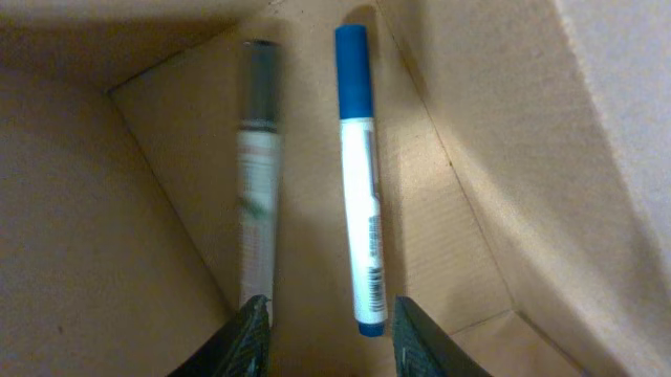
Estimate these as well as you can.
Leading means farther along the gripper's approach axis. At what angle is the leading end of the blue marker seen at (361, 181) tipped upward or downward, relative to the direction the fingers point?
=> 70° upward
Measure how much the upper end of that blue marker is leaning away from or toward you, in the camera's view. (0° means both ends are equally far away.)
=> 5° toward me
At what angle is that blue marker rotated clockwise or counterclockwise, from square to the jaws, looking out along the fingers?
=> 5° counterclockwise
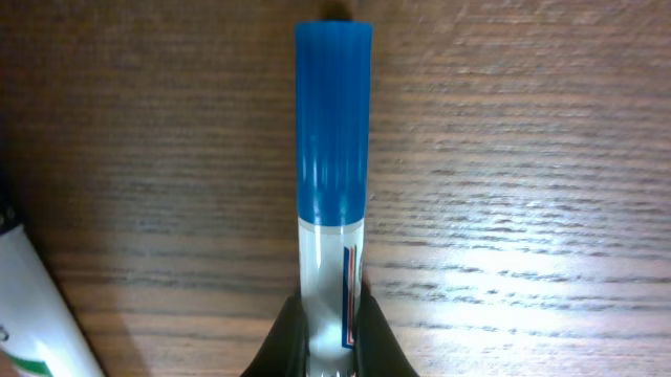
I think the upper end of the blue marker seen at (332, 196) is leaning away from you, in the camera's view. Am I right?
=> no
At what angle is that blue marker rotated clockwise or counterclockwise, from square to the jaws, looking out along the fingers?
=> 0°
